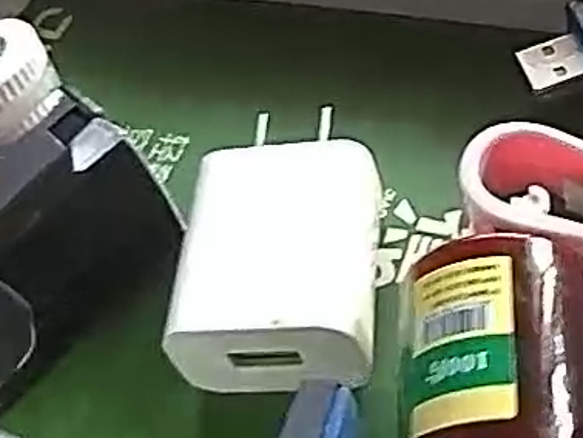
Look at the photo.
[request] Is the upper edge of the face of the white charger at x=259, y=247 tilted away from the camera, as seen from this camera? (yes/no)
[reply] Yes
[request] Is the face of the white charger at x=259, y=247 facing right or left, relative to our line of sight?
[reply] Left
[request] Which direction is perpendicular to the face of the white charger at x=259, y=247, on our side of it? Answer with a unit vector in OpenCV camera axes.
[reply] [-0.25, -0.60, -0.76]
